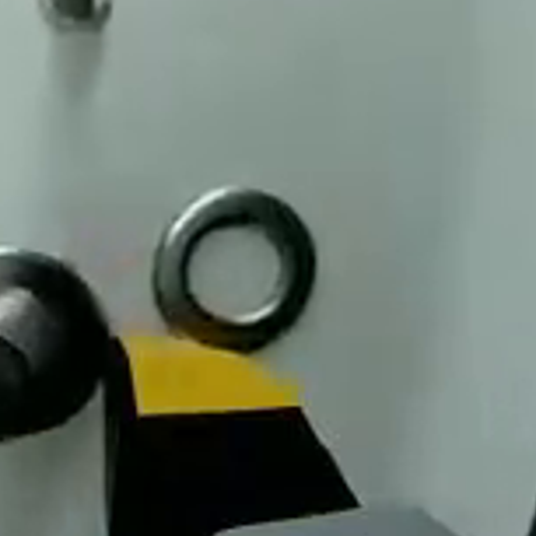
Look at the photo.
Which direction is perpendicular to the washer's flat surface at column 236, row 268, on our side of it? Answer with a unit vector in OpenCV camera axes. x=0.20, y=0.04, z=-0.98
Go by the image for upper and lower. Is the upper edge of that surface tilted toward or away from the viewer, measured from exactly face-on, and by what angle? 2° toward the viewer.
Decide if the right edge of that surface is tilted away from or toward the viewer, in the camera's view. Away from the viewer.
